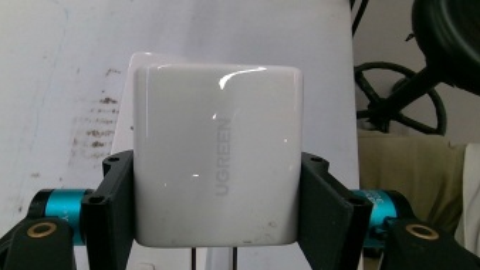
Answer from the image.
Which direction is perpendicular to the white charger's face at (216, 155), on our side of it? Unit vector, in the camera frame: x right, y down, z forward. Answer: (0.20, 0.02, -0.98)
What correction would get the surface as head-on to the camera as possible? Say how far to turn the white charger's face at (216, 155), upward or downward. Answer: Turn it 5 degrees up.
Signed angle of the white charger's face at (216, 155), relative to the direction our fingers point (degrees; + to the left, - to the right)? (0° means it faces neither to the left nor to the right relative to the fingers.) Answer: -2
